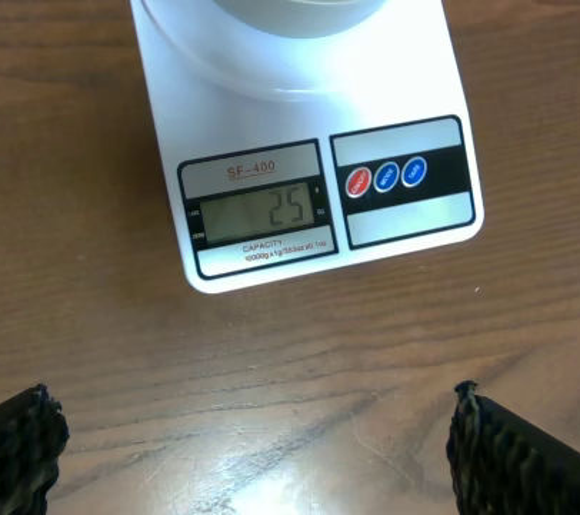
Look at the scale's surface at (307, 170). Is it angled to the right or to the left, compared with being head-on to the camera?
Right
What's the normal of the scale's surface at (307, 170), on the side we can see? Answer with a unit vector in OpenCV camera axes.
x=0.19, y=0.02, z=-0.98
